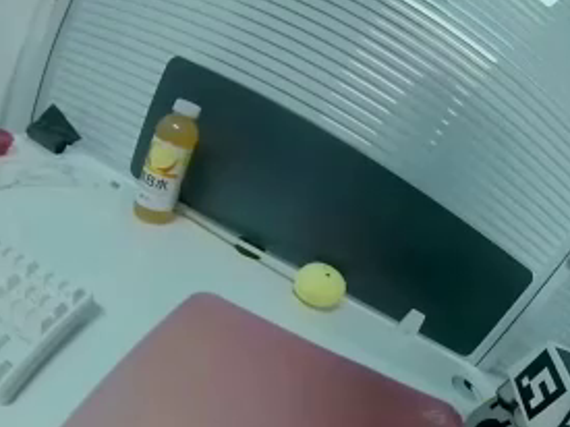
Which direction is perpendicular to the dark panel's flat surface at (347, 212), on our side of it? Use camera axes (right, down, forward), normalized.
x=-0.30, y=0.18, z=-0.94
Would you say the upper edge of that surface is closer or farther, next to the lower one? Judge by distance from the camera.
Closer.
